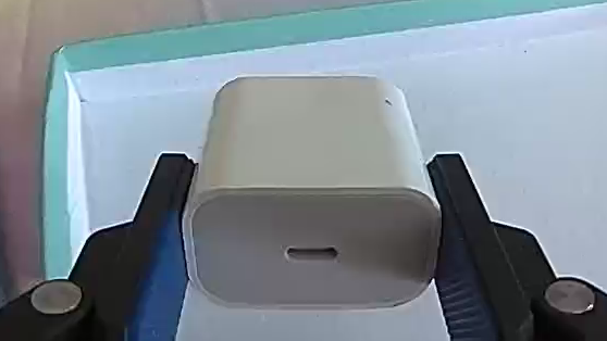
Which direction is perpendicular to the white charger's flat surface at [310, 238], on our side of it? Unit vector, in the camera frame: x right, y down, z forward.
x=-0.01, y=0.58, z=-0.82

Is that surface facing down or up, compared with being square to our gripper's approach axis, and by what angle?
down by 6 degrees

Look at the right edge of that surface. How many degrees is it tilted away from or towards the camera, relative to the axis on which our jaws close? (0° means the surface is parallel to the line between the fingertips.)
towards by 1 degree

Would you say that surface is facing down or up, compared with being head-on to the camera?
down

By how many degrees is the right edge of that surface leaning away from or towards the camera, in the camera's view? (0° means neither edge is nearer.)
0 degrees

